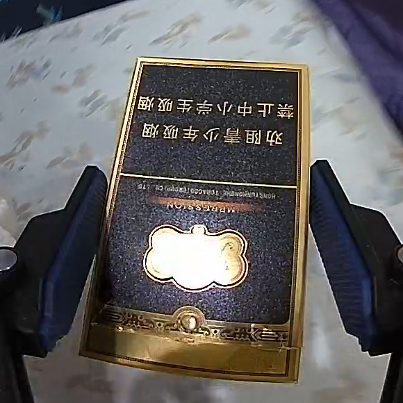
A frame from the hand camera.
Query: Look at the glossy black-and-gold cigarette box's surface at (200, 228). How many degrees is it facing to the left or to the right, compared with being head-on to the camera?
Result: left by 5°
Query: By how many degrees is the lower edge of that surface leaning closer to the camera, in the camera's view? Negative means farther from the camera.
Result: 9
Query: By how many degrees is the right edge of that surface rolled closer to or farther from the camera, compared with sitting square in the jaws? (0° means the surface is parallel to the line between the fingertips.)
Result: closer by 4°
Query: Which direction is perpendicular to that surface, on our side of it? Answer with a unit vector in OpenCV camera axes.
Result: [-0.08, -0.21, -0.97]
